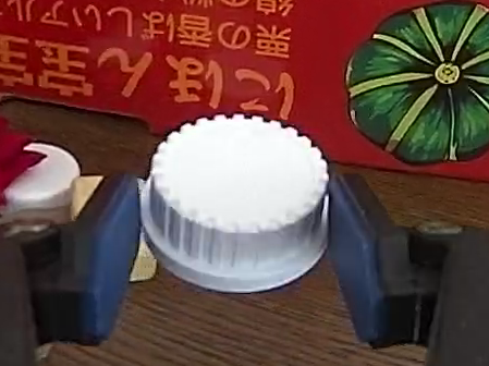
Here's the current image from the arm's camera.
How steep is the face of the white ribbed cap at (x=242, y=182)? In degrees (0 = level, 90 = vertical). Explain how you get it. Normal (right, down, forward): [-0.01, -0.73, -0.68]
Up: [0.05, -0.80, -0.60]
Result: 7 degrees
